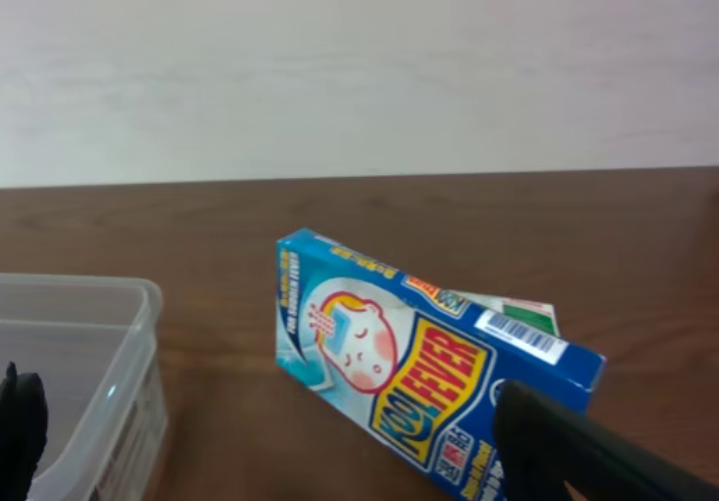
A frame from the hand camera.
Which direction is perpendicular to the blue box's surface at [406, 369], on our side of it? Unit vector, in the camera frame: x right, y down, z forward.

[-0.61, 0.26, -0.75]

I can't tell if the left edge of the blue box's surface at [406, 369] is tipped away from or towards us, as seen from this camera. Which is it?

away

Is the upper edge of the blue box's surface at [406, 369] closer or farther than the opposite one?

closer

